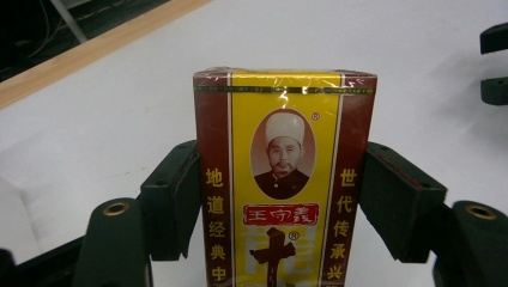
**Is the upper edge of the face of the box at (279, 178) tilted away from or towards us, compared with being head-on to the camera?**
Towards us.

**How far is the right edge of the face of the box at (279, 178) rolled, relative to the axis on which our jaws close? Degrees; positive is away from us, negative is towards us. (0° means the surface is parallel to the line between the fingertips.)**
1

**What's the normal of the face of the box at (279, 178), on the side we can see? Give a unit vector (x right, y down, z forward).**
x=0.02, y=0.27, z=-0.96

